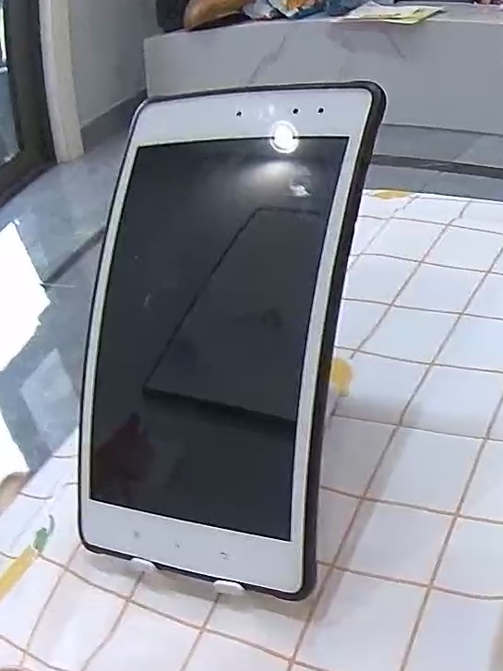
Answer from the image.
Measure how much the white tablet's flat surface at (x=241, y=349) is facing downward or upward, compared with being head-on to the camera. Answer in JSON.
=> {"direction": "up", "degrees": 4}
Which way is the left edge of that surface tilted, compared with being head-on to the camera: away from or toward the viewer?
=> Away
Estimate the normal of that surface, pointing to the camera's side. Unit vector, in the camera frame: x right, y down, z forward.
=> (-0.51, -0.08, -0.86)
